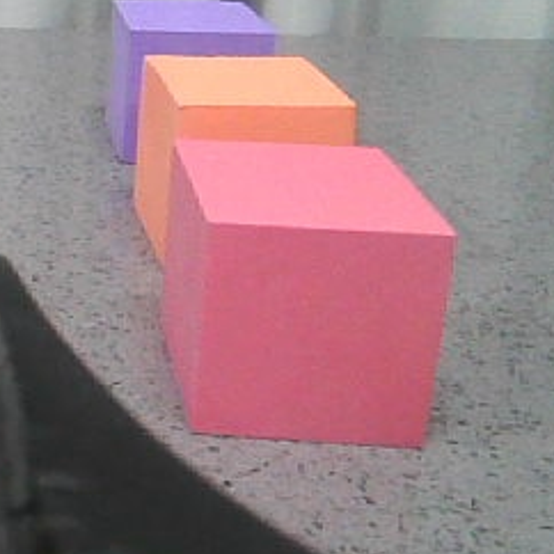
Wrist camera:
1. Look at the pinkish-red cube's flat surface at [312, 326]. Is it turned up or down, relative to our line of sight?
down
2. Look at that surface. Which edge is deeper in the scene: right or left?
right
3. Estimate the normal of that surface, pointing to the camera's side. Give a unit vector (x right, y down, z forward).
(0.18, 0.44, -0.88)
